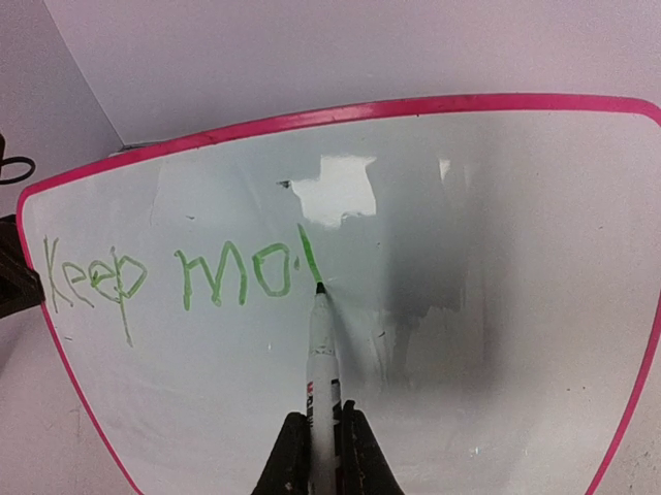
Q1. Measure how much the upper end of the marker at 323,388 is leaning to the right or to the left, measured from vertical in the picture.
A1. To the left by 2 degrees.

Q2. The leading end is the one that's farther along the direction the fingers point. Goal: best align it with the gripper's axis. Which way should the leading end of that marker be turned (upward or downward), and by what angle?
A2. Turn it upward by 5 degrees.

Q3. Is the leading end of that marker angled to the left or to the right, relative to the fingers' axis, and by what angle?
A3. To the left by 1 degree.

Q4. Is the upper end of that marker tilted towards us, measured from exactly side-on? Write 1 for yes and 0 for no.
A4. 0

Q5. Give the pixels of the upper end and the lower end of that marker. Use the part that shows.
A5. 319,283 and 326,494

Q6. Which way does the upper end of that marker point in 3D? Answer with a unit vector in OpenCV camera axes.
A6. x=-0.04, y=-0.37, z=0.93

